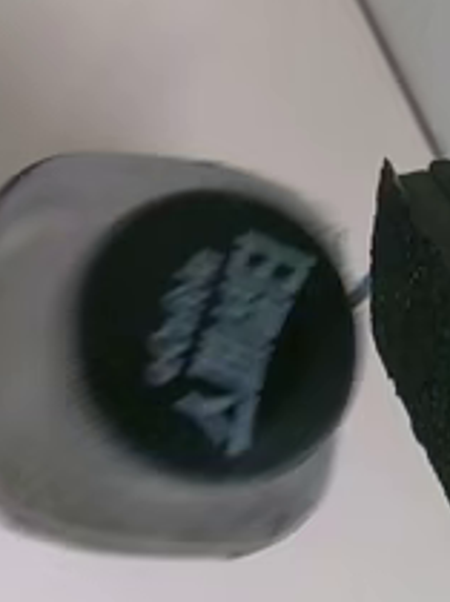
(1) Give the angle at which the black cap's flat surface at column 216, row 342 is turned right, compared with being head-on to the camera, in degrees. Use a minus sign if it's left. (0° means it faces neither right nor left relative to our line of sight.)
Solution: 9
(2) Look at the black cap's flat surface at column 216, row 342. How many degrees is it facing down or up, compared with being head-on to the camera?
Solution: up by 5°
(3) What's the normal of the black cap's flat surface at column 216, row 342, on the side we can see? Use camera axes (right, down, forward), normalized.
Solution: [0.17, -0.11, -0.98]
